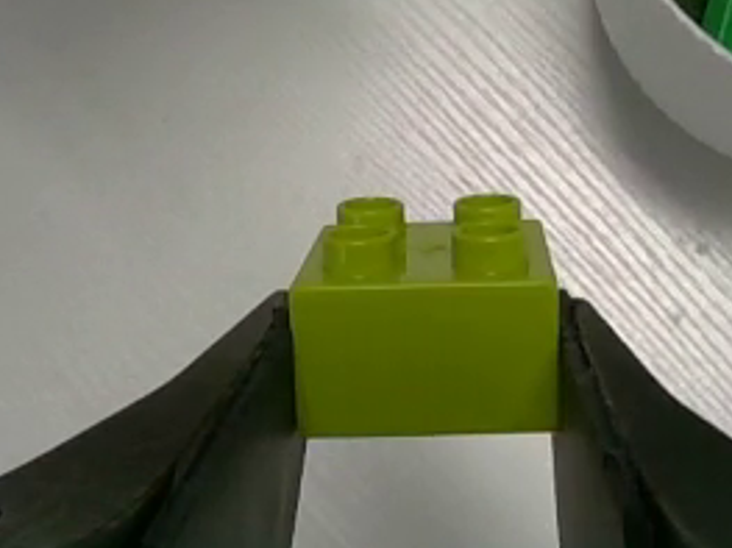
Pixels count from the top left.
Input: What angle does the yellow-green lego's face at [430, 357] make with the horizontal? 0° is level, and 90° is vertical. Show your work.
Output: Normal (right, down, forward): (-0.09, 0.29, -0.95)
Up: (-0.15, -0.14, -0.98)
Result: 25 degrees
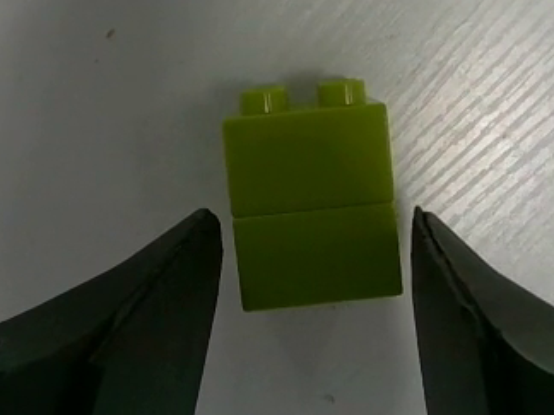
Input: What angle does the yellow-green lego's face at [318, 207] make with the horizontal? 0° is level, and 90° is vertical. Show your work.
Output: Normal (right, down, forward): (-0.04, 0.17, -0.98)
Up: (-0.05, 0.20, -0.98)
Result: 2 degrees
